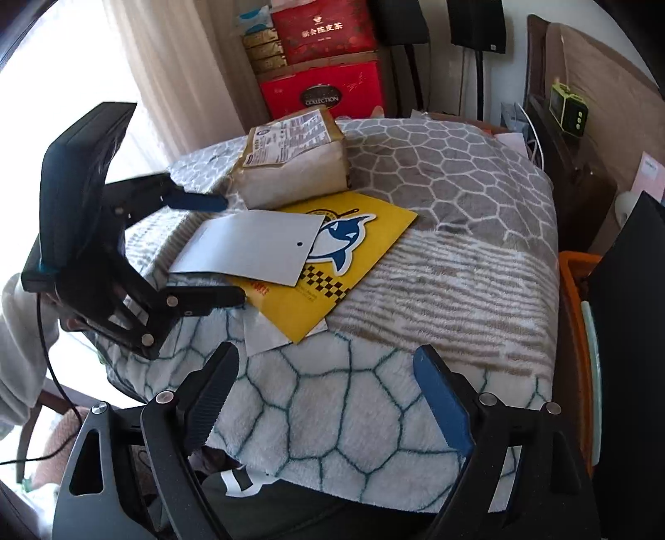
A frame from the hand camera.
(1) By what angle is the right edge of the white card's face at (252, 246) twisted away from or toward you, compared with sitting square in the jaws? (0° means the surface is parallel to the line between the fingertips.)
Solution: 13° toward me.
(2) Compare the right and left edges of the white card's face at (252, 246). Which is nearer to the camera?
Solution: The right edge.
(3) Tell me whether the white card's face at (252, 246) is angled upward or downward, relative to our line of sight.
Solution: Upward.
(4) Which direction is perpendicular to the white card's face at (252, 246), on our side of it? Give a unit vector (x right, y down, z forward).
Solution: [-0.20, -0.60, -0.78]
